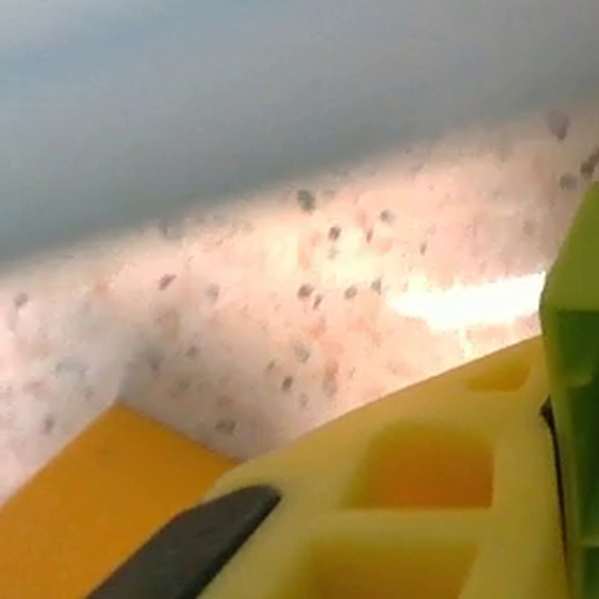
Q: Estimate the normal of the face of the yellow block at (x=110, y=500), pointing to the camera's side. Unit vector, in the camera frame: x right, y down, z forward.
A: [0.27, -0.61, -0.75]
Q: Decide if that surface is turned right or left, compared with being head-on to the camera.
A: Right
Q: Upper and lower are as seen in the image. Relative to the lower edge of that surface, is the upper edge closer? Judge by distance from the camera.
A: No
